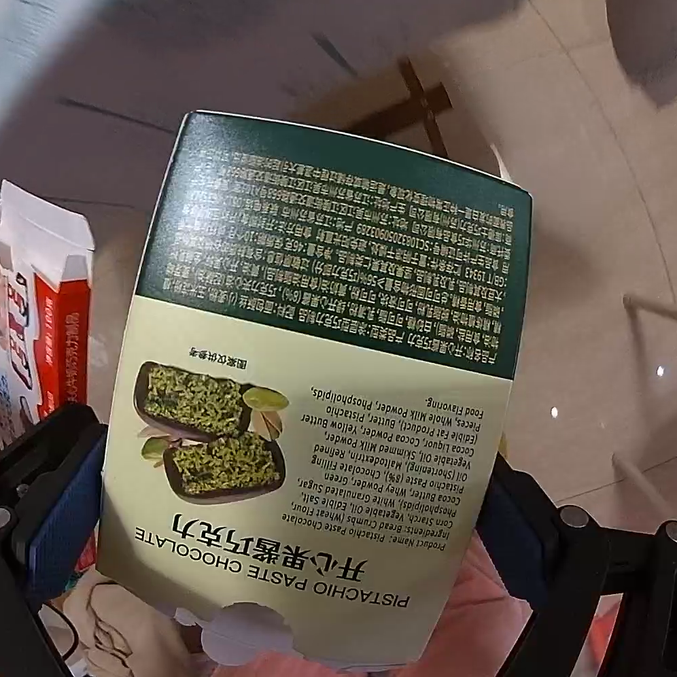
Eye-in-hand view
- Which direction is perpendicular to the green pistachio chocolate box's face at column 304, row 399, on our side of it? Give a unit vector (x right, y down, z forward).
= x=0.06, y=-0.04, z=-1.00
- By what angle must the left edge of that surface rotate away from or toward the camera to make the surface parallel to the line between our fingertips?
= Turn it toward the camera by 5 degrees
